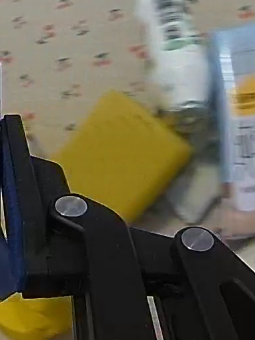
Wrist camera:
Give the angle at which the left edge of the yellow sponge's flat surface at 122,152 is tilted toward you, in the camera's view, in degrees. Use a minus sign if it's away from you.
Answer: -20
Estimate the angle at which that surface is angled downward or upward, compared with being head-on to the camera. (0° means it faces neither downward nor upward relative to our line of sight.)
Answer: 11 degrees up
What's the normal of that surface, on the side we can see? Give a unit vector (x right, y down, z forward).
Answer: [-0.32, -0.14, -0.94]
